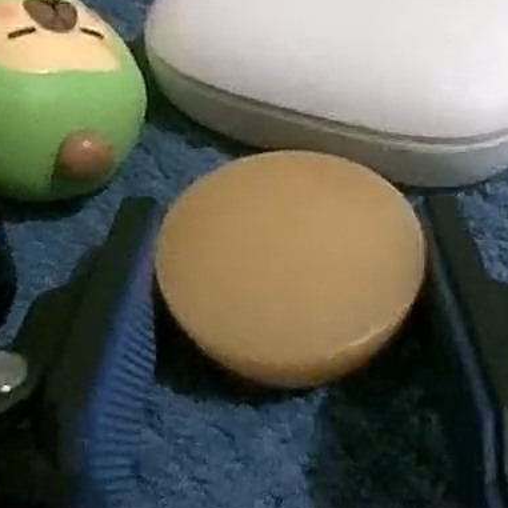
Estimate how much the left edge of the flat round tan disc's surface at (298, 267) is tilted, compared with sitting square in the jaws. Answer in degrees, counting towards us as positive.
-7
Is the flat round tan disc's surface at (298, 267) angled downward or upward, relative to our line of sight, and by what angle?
up by 29°
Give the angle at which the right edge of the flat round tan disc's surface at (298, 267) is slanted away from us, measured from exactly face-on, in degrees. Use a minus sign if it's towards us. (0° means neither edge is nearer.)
-7
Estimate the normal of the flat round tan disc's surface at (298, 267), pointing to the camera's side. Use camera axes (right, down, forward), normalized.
x=-0.15, y=-0.50, z=-0.85
